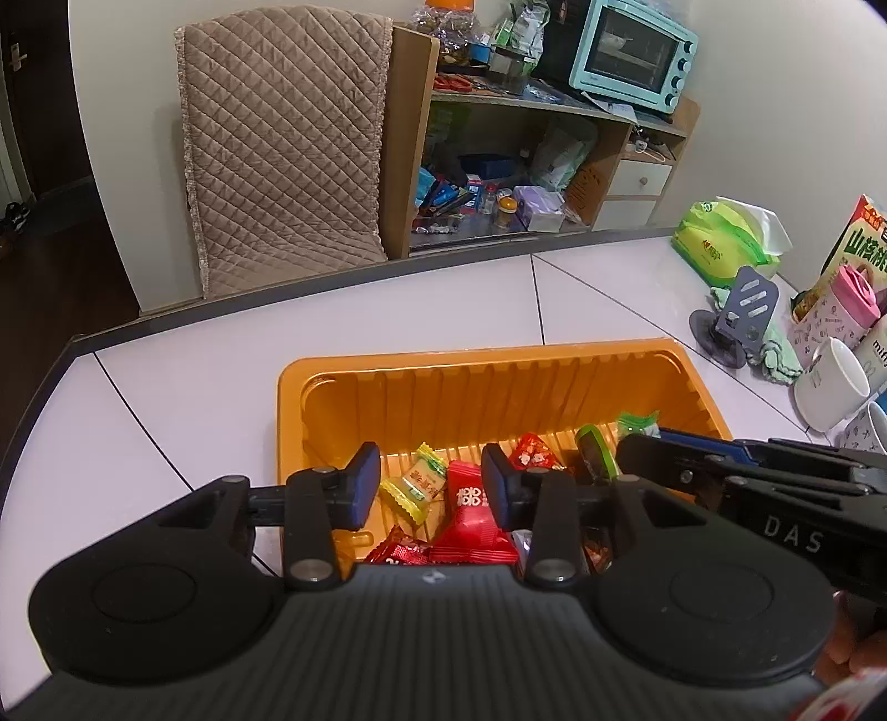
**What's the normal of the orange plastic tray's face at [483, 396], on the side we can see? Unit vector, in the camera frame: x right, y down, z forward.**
(0.24, 0.59, -0.77)

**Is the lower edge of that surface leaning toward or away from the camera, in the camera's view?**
Away from the camera.

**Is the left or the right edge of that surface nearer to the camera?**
The left edge.

